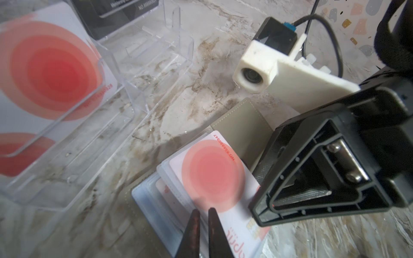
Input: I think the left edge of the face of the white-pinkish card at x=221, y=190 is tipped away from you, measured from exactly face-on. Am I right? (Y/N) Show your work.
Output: Normal (right, down, forward): (0.32, -0.44, -0.84)
Result: N
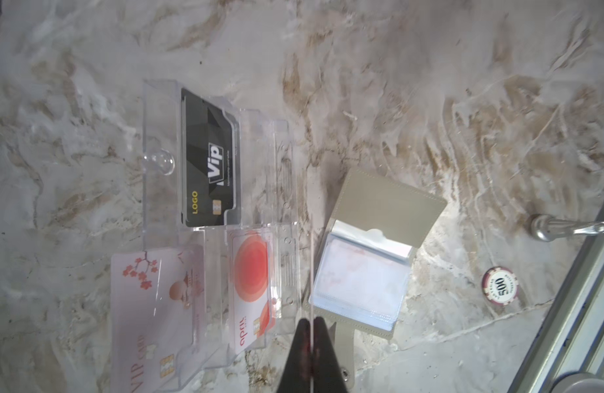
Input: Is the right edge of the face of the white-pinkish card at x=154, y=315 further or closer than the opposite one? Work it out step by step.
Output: Normal (right, down, forward): (0.83, -0.08, -0.56)
Result: further
